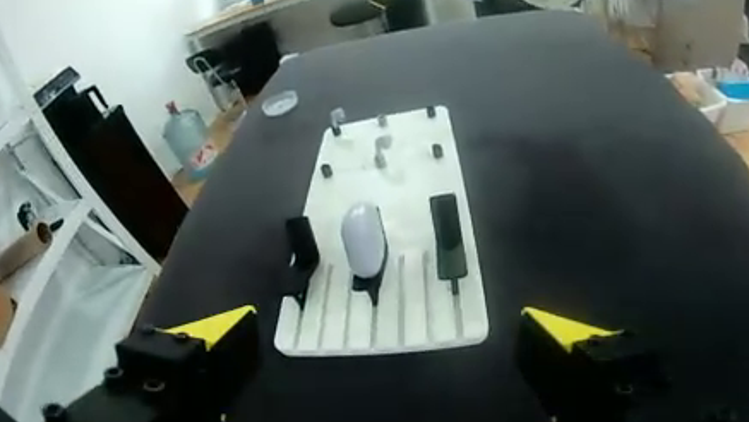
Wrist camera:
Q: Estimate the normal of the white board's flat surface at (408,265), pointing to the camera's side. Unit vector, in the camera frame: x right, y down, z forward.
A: x=-0.26, y=-0.69, z=-0.68
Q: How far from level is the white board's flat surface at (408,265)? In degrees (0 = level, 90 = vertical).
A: 0 deg
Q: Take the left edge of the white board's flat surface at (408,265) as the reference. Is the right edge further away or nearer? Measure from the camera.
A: nearer
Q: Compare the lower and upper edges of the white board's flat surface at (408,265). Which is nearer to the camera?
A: lower
